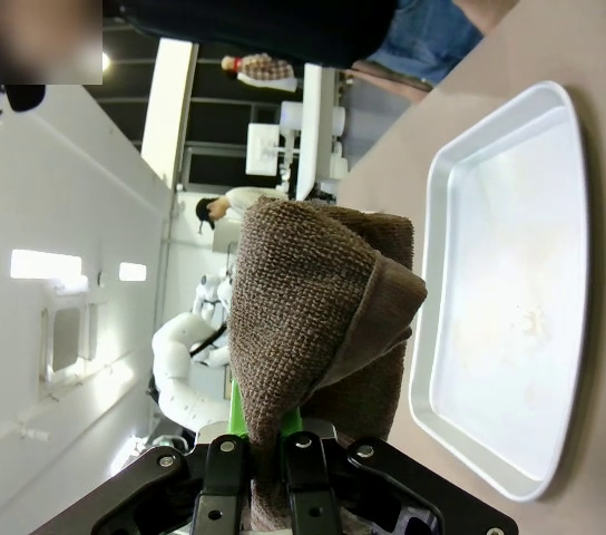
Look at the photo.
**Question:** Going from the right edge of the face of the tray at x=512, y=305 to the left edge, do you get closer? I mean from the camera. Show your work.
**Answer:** Normal (right, down, forward): x=-0.99, y=-0.09, z=-0.14
Result: No.

